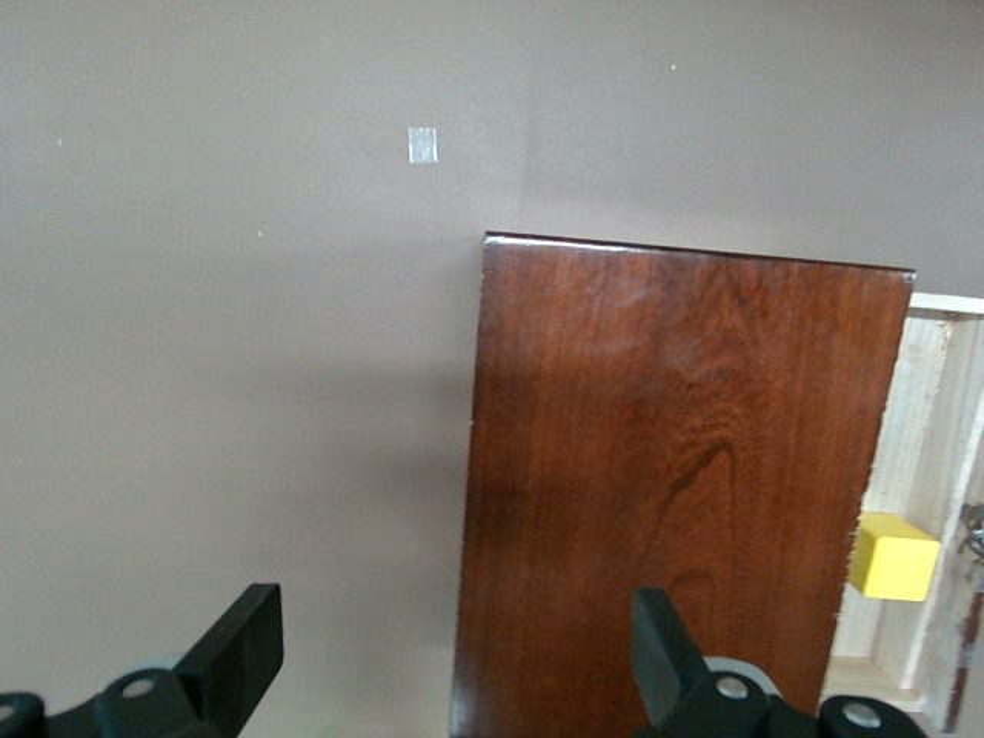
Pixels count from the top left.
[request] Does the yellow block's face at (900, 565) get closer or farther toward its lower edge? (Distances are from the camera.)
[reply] Farther.
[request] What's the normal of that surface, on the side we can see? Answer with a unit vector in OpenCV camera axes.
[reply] x=-0.02, y=0.12, z=-0.99
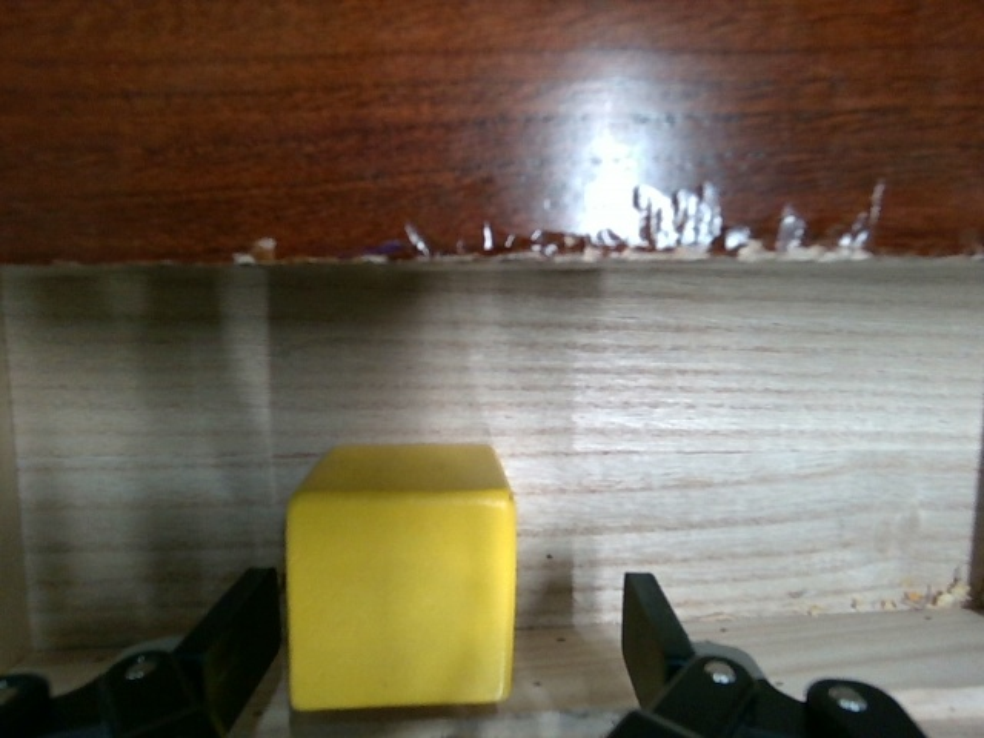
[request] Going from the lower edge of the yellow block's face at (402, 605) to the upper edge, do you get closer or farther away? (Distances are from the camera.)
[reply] Closer.
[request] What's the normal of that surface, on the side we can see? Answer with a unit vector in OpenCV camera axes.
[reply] x=0.11, y=0.07, z=-0.99
